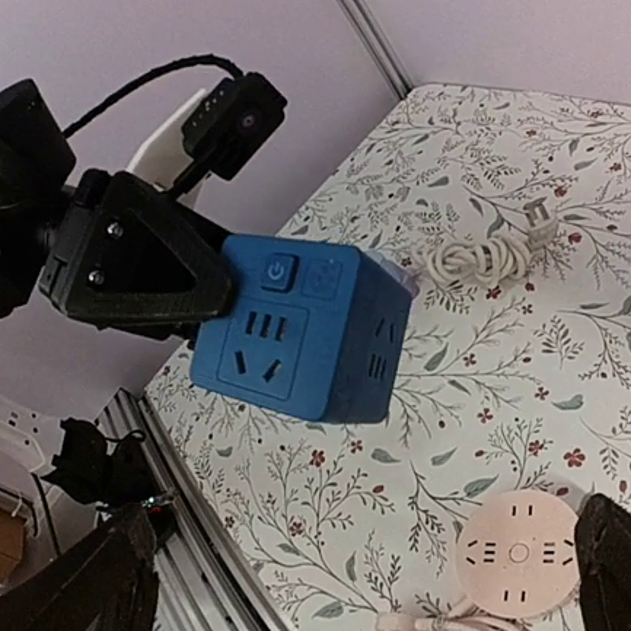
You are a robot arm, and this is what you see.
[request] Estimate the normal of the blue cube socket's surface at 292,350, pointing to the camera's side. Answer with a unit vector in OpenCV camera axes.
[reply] (-0.42, -0.18, -0.89)
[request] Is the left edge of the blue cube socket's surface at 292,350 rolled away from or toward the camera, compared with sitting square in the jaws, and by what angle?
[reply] Away from the camera by 20 degrees
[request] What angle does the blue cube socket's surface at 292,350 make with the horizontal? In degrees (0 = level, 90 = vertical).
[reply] 26 degrees
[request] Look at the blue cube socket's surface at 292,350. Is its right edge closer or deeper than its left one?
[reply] Closer
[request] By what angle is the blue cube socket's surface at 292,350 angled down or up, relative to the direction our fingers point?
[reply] Up by 40 degrees
